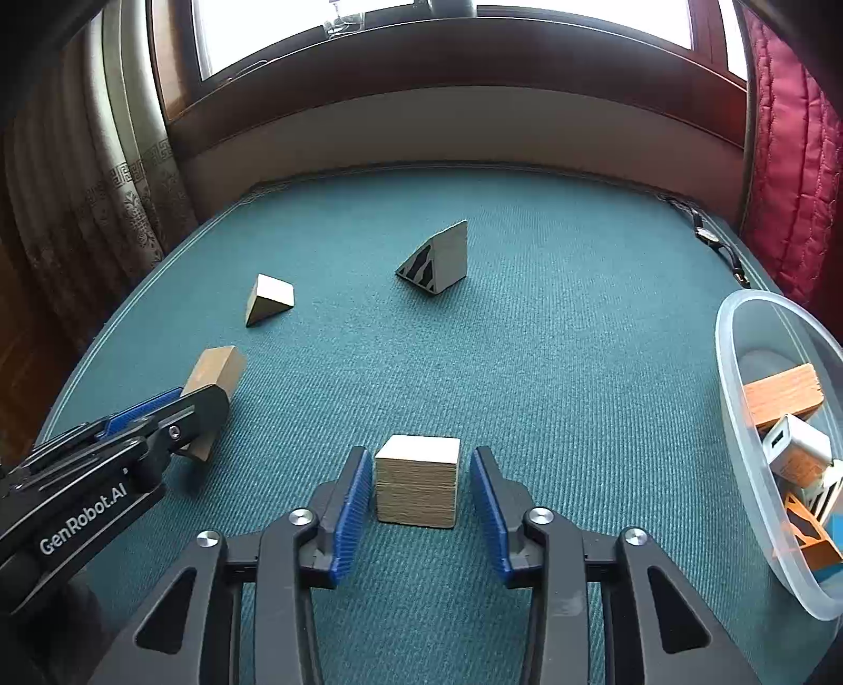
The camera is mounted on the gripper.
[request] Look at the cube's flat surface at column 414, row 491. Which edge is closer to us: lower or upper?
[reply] upper
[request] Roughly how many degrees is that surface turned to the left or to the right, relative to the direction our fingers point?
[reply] 10 degrees left
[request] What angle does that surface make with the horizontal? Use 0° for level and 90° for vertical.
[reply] 47 degrees
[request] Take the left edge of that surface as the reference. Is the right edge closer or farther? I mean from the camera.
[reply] closer
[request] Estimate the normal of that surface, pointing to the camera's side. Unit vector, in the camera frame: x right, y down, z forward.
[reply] (-0.17, 0.07, -0.98)
